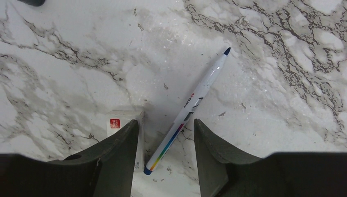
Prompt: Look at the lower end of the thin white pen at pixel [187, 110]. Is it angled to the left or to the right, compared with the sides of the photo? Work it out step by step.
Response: Ends: lower [145, 173]; upper [230, 47]
Result: Left.

